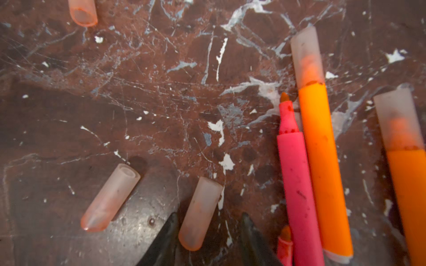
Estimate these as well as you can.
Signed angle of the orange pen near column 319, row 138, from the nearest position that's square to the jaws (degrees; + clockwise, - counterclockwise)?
-6
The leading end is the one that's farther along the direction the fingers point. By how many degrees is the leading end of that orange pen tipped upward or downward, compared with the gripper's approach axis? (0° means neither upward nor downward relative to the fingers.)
Up by 56°.
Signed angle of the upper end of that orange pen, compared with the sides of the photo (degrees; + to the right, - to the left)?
-10
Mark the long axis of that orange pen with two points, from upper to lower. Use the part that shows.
column 301, row 30 and column 340, row 263
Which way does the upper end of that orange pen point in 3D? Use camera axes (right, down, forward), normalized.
[-0.09, -0.99, 0.12]
